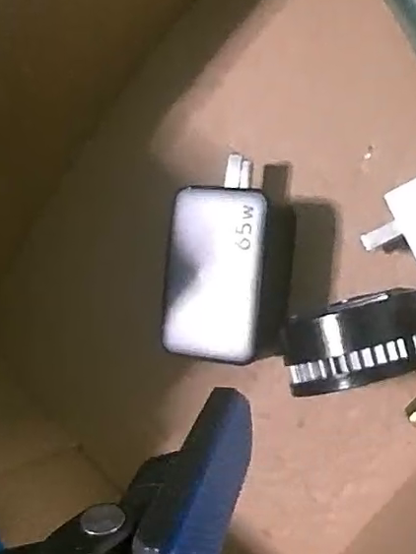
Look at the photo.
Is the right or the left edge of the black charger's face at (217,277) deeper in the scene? left
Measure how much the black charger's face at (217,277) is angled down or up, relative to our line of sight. 2° up
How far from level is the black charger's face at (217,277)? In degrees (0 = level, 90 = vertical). 1°
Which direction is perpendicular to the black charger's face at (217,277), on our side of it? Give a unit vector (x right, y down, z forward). x=-0.40, y=-0.04, z=-0.92
